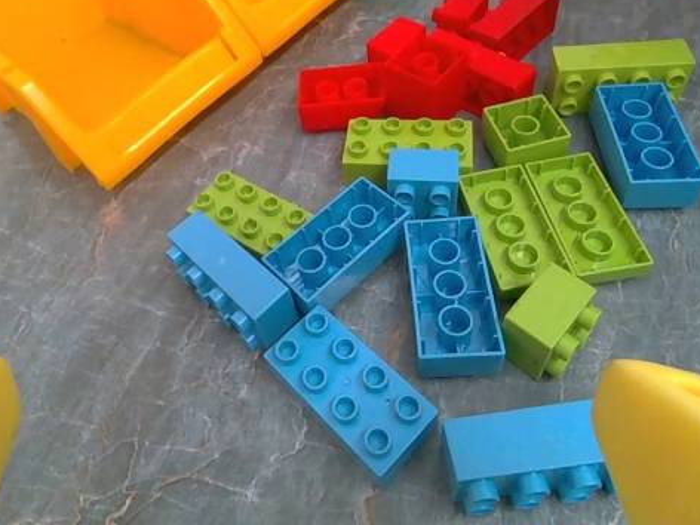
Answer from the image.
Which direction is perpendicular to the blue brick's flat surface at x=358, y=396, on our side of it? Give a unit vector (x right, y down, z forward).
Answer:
x=-0.11, y=-0.52, z=-0.85
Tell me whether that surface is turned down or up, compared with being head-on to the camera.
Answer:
Up
